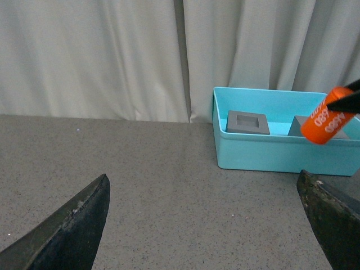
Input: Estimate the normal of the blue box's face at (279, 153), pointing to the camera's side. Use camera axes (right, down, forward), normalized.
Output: [-0.08, 0.62, -0.78]
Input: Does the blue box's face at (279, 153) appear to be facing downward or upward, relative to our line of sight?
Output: Down.
